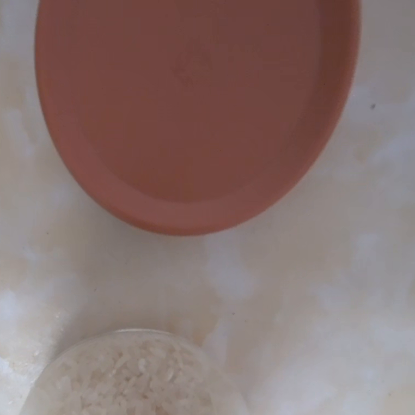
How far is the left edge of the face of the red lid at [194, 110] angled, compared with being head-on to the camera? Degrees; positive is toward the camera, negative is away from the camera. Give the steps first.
Normal (right, down, forward): [0.12, 0.15, -0.98]
Result: 5

